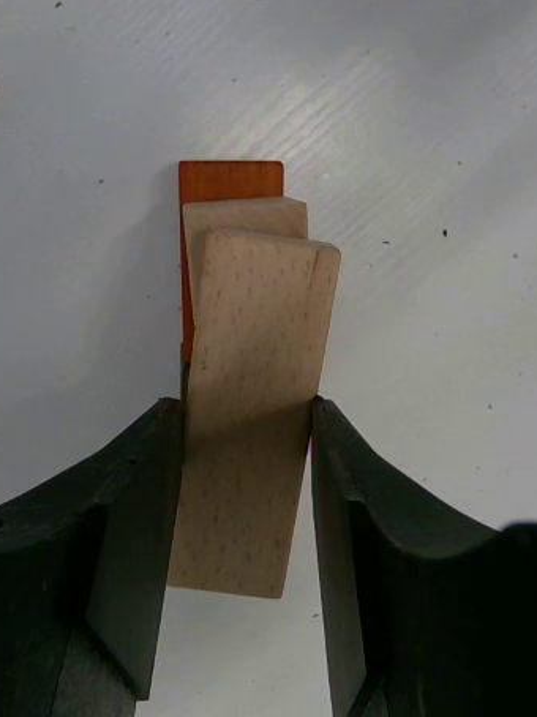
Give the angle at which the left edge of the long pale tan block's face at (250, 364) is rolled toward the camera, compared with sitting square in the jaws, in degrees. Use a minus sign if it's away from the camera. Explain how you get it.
Normal (right, down, forward): x=0.02, y=0.15, z=-0.99
Line between the fingertips: x=1.00, y=0.00, z=-0.01
Result: 2
